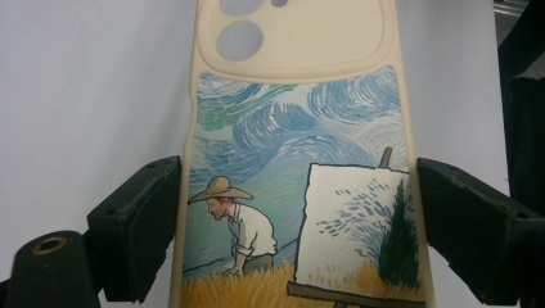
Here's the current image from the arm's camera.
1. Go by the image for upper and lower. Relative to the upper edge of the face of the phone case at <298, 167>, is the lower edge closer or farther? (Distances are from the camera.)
Closer.
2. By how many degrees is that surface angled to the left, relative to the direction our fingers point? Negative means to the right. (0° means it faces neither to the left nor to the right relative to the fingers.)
1
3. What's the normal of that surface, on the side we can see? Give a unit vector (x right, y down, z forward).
[-0.02, -0.32, -0.95]
